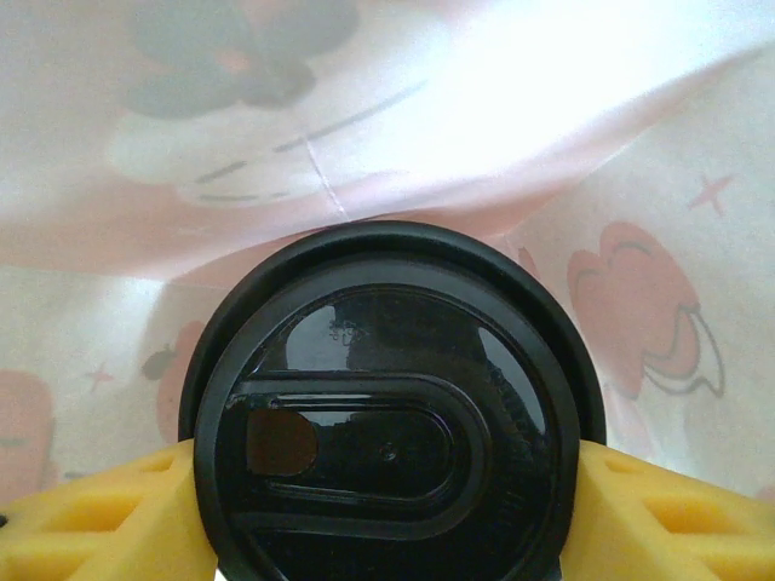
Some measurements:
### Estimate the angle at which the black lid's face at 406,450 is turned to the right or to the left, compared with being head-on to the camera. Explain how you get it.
Normal (right, down, forward): (0.01, -0.06, -1.00)
Result: Right by 3 degrees.

